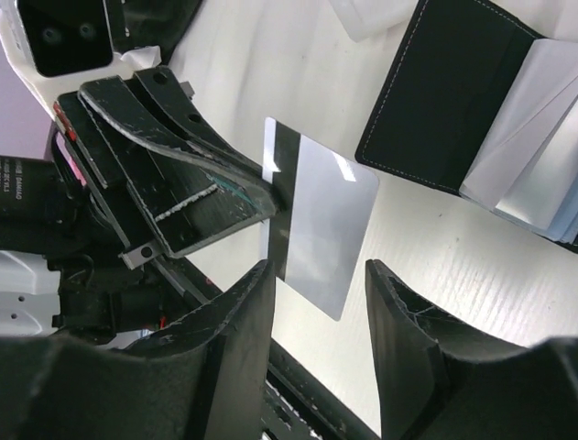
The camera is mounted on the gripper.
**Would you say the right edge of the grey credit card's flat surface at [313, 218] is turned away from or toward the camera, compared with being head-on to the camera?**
Toward.

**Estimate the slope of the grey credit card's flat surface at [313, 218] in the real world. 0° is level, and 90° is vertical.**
26°.

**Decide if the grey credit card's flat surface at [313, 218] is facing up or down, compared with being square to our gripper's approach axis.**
Up.

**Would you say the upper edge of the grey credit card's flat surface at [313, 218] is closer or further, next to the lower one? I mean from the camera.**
Closer.

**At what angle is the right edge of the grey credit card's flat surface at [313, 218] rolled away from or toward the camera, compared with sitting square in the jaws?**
Toward by 41°.

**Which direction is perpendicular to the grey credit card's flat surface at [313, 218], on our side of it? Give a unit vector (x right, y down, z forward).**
x=-0.71, y=0.39, z=-0.59

